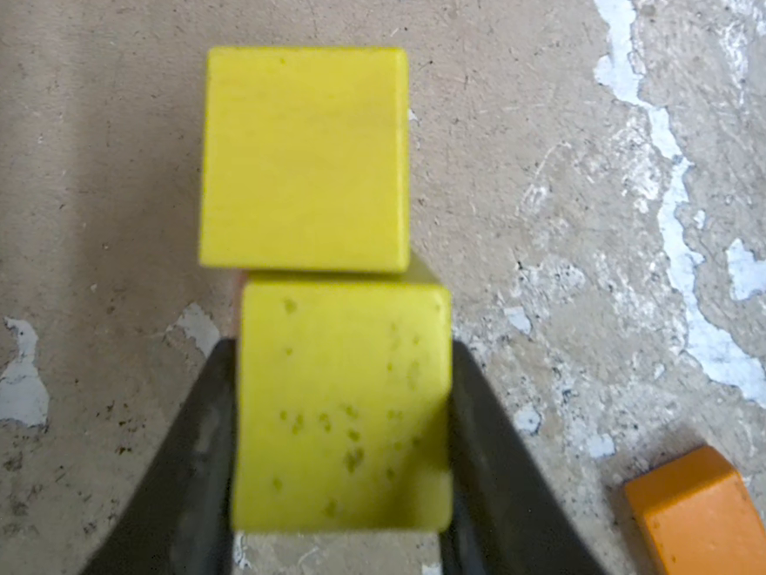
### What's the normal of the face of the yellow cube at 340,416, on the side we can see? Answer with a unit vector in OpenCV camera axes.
(0.09, 0.24, -0.97)

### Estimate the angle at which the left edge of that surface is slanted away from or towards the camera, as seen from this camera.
towards by 1 deg

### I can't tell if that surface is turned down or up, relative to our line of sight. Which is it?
down

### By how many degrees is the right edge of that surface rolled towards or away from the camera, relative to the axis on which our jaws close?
0 deg

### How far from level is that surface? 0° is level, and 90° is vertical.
5 deg

